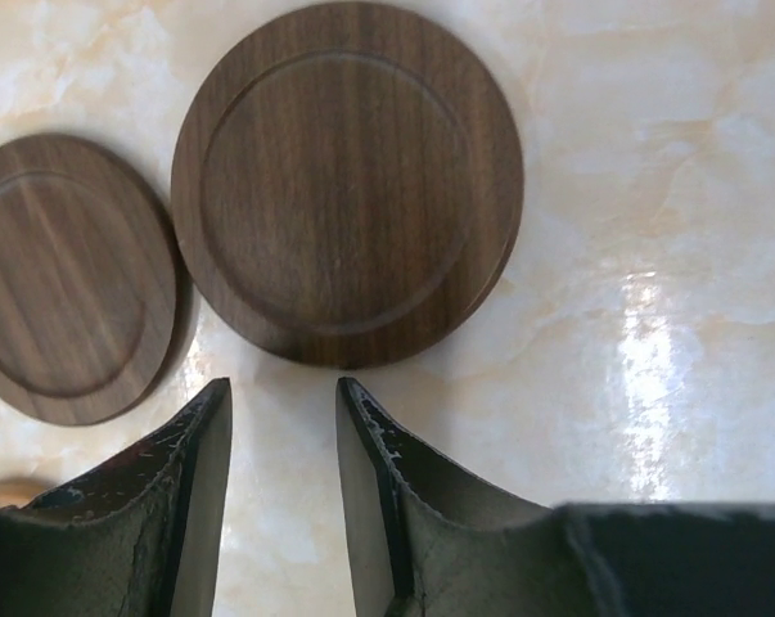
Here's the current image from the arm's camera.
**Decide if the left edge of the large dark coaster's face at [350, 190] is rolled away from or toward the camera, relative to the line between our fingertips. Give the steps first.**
Normal (right, down, forward): x=-0.15, y=0.15, z=-0.98
Line between the fingertips: x=0.99, y=0.01, z=0.17
Result: away from the camera

